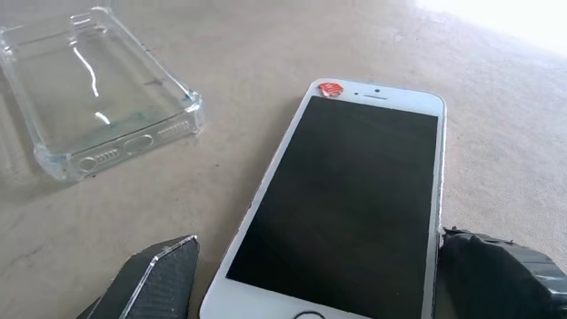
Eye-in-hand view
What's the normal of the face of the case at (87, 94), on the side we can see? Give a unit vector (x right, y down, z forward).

x=-0.02, y=-0.73, z=-0.68

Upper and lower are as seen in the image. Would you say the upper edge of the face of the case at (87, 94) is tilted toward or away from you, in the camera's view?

Away

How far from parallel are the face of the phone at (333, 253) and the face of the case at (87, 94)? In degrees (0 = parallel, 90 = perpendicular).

1 degree

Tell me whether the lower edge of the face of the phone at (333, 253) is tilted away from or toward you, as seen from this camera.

Toward

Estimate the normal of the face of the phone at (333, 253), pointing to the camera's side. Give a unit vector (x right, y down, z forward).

x=-0.03, y=-0.73, z=-0.68

